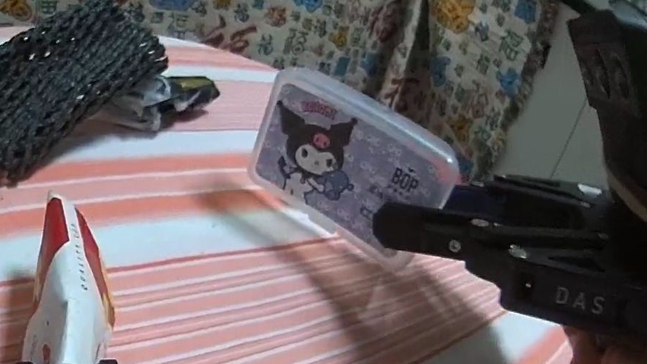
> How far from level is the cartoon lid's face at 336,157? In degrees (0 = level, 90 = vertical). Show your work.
Normal (right, down, forward): (-0.44, 0.38, -0.82)
Up: (0.39, -0.80, -0.45)
Result: 84 degrees
